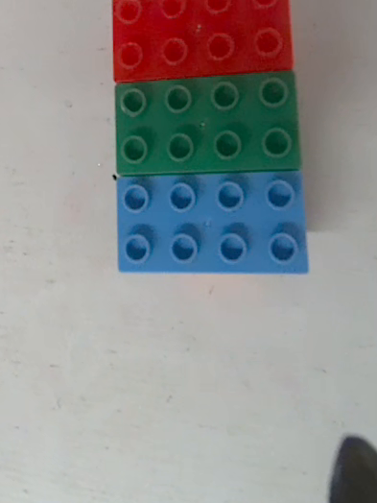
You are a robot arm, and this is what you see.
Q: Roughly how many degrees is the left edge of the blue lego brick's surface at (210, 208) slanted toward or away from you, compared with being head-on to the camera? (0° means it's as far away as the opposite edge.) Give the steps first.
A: Normal (right, down, forward): [-0.11, 0.04, -0.99]
Result: 4 degrees away from me
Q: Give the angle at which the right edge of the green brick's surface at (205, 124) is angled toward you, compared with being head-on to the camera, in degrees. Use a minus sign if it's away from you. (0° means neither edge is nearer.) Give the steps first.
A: Normal (right, down, forward): [-0.11, -0.02, -0.99]
Result: 5
